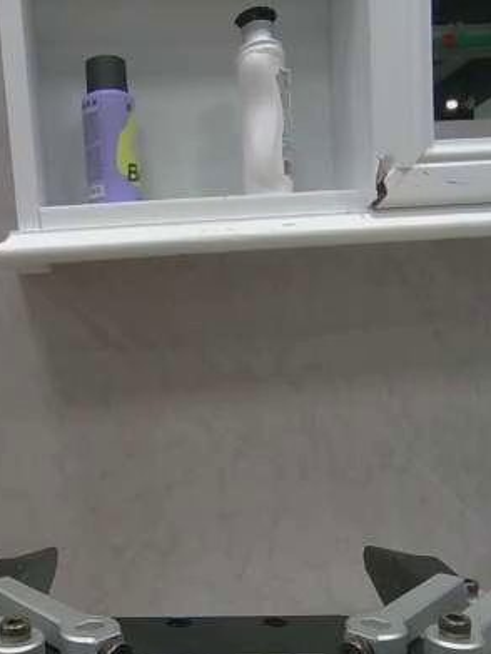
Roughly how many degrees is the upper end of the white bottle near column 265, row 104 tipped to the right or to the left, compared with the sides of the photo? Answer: 3° left
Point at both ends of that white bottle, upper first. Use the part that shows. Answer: column 260, row 6 and column 270, row 193
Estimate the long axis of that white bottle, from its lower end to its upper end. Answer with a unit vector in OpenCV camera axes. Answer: [-0.06, -1.00, 0.04]
